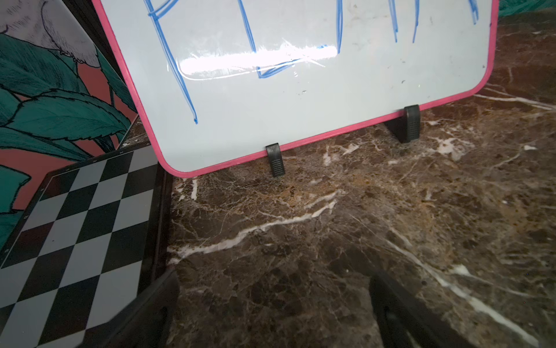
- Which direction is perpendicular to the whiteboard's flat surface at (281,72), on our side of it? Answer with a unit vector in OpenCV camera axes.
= x=0.13, y=0.30, z=-0.94
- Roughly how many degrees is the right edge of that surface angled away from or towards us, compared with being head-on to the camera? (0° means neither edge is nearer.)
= 9° away from us.
